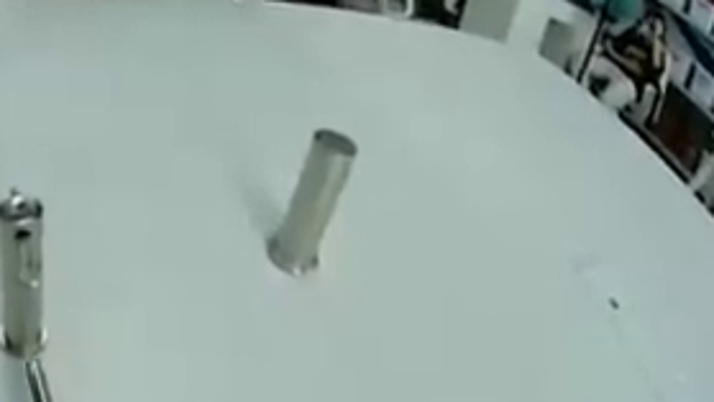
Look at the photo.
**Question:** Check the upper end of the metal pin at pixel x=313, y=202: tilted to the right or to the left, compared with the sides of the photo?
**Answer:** Right.

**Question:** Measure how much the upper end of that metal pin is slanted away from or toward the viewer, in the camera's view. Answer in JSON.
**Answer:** {"direction": "toward", "degrees": 32}

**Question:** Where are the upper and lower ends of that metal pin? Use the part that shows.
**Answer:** x=338, y=132 and x=285, y=271

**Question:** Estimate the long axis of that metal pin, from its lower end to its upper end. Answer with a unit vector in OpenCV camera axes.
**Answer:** x=0.36, y=-0.79, z=-0.49

